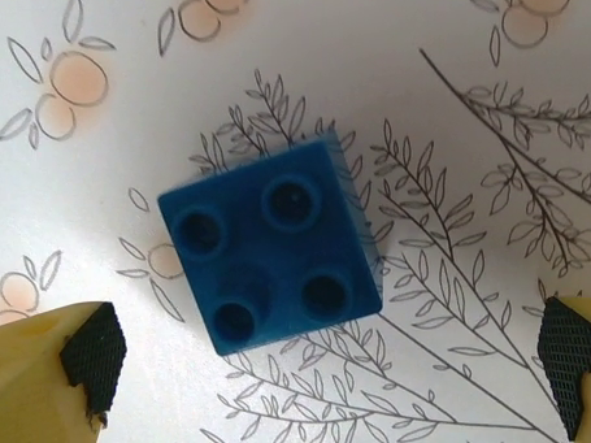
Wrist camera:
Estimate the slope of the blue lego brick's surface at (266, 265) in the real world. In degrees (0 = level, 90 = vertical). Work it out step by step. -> Normal (right, down, forward): x=-0.18, y=0.26, z=-0.95
Up: x=-0.16, y=0.29, z=-0.94
Result: 2 degrees.
